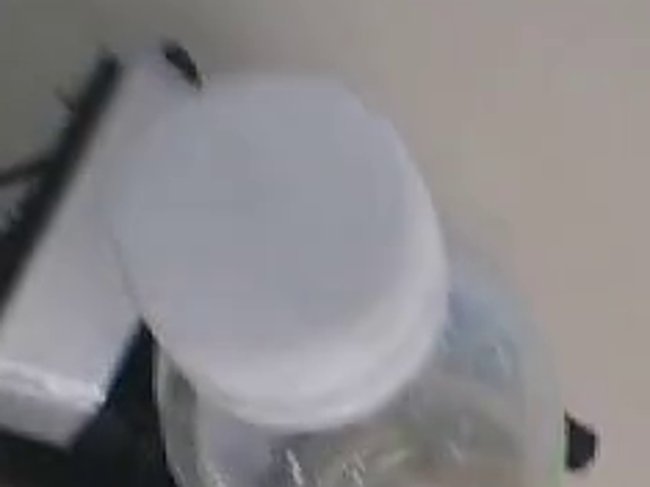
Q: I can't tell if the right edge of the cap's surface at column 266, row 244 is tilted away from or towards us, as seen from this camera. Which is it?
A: towards
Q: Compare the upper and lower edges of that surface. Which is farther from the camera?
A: upper
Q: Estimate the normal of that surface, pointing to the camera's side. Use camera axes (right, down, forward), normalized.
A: x=-0.17, y=-0.32, z=-0.93
